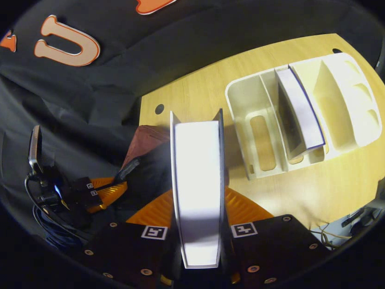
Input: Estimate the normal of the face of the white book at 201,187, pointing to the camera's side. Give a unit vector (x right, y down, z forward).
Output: x=-0.04, y=-0.07, z=-1.00
